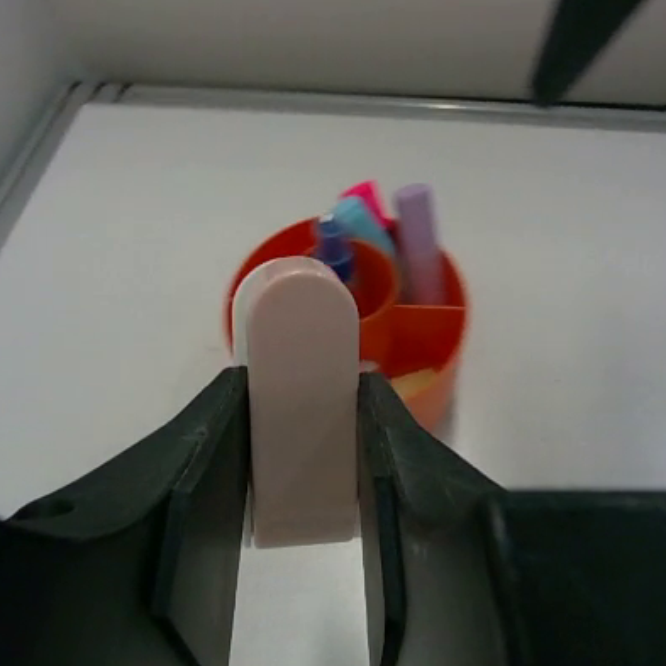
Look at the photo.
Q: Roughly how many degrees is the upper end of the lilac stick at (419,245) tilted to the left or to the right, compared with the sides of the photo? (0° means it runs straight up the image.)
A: 5 deg left.
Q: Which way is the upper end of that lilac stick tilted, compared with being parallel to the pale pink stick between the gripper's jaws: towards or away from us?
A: Towards.
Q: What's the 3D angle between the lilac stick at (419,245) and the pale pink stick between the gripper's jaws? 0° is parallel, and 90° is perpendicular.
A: 19 deg.
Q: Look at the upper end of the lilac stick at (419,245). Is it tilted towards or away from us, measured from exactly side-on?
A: Towards.
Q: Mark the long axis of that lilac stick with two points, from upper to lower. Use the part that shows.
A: (413,184) and (424,305)
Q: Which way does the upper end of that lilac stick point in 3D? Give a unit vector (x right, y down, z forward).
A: (-0.14, -0.86, -0.49)
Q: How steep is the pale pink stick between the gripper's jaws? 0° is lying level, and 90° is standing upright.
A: 45 deg.
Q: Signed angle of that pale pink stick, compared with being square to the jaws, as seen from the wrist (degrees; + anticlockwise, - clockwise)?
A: 2
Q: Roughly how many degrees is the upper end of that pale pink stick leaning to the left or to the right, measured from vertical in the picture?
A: 2 deg left.
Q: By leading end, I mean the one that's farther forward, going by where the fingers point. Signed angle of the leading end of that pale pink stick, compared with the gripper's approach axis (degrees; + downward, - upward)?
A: -50
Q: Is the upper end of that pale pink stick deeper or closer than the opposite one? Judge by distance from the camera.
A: Closer.
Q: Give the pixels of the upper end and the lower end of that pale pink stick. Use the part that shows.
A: (297,256) and (308,545)
